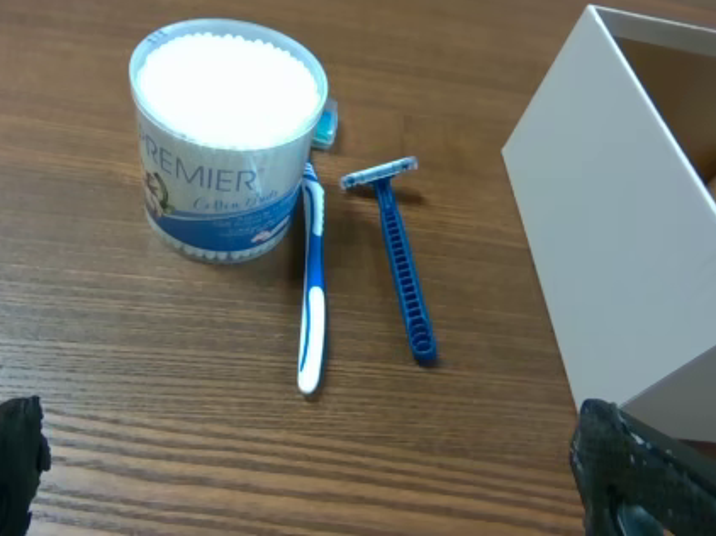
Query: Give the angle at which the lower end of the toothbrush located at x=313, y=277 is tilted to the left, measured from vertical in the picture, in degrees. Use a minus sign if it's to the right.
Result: 0
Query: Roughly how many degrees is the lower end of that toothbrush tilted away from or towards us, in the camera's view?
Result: Towards us by 34°
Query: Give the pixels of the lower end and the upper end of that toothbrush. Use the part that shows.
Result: x=312, y=394 and x=314, y=163
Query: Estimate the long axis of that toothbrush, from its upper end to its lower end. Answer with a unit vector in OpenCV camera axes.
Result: (0.04, 0.83, -0.55)
